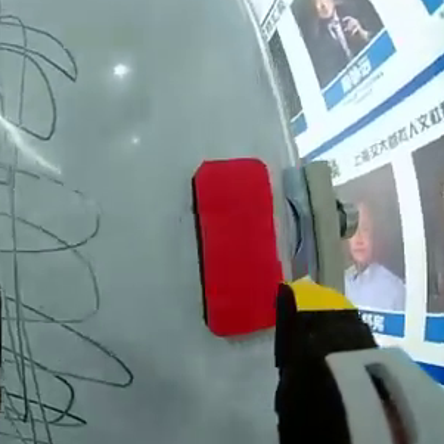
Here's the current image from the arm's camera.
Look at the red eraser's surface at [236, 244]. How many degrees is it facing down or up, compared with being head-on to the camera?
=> Up by 2 degrees
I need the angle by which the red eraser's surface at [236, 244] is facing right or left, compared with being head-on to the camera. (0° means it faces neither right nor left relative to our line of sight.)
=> Right by 17 degrees
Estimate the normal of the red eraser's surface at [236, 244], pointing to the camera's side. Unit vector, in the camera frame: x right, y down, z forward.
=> x=0.25, y=-0.11, z=-0.96
